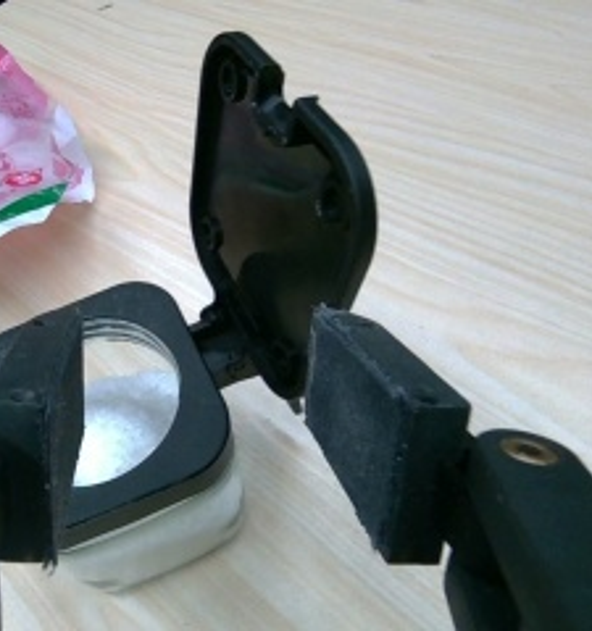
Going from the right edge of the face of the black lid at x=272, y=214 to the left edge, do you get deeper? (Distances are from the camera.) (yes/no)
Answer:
yes
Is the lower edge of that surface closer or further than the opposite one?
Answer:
further
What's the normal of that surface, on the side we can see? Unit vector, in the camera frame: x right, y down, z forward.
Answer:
[-0.88, 0.23, -0.41]
